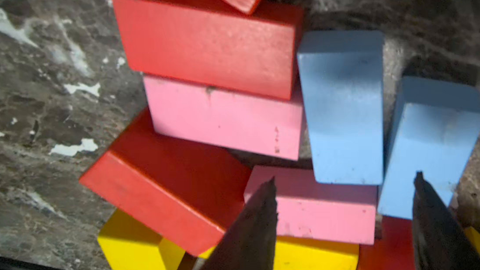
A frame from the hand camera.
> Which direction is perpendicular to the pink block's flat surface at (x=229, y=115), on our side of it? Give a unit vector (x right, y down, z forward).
[-0.34, 0.71, -0.62]
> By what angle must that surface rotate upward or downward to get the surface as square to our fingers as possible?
turn it 1 deg up
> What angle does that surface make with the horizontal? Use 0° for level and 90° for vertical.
0 deg
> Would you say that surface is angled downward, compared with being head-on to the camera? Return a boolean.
true
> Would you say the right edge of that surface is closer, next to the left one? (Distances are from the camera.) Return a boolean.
true
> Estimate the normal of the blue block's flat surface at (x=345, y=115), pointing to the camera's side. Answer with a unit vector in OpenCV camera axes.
[-0.33, 0.70, -0.63]
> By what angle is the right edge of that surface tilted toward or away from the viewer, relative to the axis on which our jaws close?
5 deg toward
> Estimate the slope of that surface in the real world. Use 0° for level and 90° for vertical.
0 deg
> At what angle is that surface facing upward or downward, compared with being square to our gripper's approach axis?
1 deg down
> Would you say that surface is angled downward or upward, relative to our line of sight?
down
